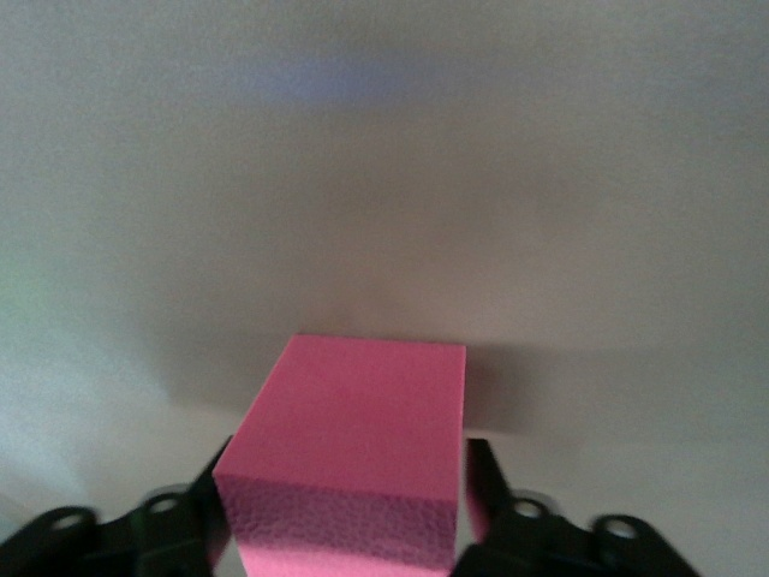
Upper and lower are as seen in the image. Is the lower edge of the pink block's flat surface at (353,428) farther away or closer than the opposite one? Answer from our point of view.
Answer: closer
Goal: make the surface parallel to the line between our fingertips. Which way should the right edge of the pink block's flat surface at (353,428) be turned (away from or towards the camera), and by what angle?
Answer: turn it 1° away from the camera
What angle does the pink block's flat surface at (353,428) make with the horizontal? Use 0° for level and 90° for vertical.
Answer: 82°
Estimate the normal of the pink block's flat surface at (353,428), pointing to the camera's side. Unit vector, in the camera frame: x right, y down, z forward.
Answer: x=-0.04, y=-0.87, z=-0.49
